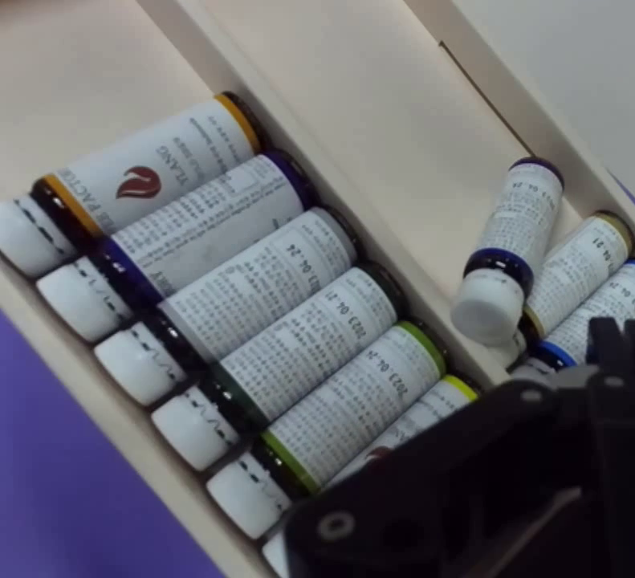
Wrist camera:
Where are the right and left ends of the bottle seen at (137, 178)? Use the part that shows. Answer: (252, 113) and (2, 253)
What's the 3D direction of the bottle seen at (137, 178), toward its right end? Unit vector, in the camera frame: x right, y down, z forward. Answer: (0.77, -0.61, 0.19)
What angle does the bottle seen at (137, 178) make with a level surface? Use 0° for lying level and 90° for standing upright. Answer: 2 deg
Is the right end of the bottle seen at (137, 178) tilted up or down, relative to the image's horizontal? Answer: Up
